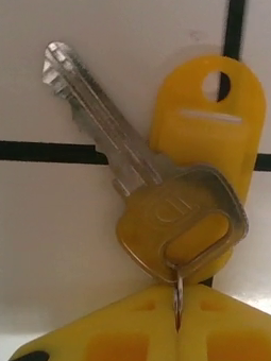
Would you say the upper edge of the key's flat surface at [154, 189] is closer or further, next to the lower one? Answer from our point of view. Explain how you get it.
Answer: Normal (right, down, forward): (-0.08, 0.28, -0.96)
Result: Closer.
